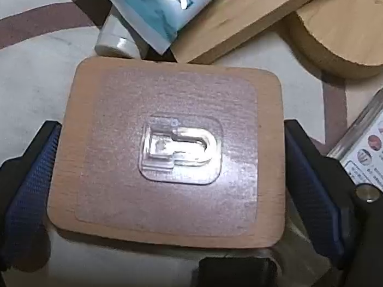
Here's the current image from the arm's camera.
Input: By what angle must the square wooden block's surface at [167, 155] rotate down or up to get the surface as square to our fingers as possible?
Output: Turn it down by 45°.
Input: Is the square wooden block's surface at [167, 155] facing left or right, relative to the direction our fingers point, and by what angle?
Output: Left by 4°.
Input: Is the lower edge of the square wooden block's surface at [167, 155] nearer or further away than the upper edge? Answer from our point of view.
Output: Nearer.
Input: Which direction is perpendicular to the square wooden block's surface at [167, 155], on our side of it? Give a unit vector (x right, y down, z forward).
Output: x=0.04, y=-0.20, z=-0.98
